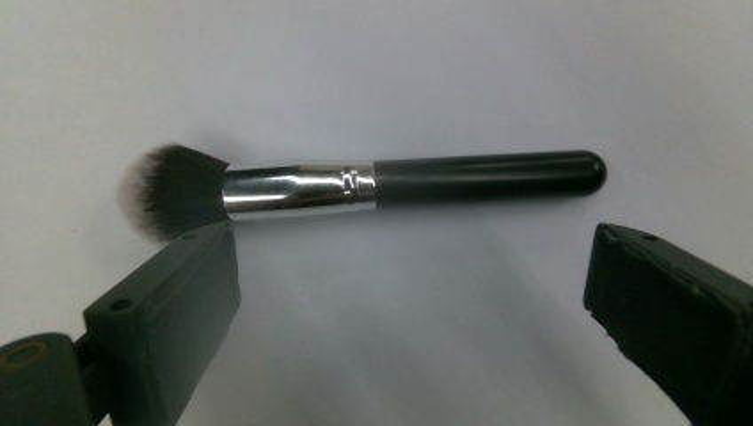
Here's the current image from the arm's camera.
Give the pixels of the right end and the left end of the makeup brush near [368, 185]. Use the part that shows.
[604, 173] and [128, 198]
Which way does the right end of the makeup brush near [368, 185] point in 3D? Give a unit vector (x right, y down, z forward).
(1.00, -0.05, 0.00)
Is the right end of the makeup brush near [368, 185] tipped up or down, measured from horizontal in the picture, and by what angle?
3 degrees up
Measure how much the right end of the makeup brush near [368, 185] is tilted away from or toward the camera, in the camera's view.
1 degree toward
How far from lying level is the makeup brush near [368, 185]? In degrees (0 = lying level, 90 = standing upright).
3 degrees
